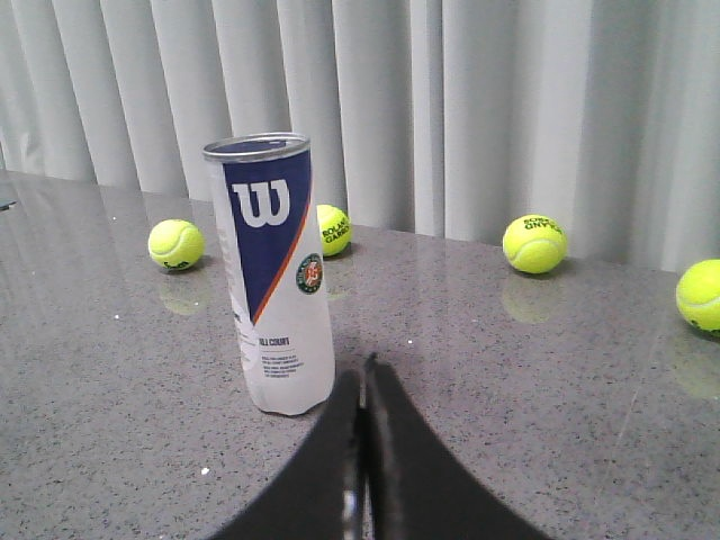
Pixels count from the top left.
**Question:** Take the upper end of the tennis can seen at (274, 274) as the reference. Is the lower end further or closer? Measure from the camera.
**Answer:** Further

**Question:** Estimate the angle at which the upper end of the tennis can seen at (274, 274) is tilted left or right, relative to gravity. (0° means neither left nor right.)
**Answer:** 1° left

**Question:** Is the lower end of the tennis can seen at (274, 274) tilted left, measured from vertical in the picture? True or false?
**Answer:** False

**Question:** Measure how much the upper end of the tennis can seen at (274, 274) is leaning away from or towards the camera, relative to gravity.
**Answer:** 4° towards

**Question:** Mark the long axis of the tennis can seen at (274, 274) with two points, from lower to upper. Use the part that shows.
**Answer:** (298, 413) and (250, 135)

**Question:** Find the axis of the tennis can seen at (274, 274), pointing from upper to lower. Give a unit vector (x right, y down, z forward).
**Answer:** [0.08, 0.88, 0.47]

